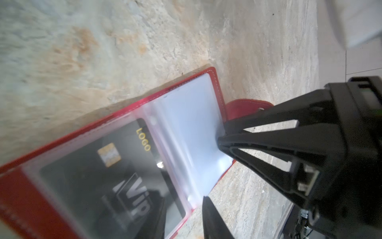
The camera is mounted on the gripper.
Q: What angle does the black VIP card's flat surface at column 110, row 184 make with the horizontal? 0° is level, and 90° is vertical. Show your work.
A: Normal (right, down, forward): [0.63, 0.00, -0.78]
Up: [0.62, 0.00, -0.78]
Result: 0 deg.
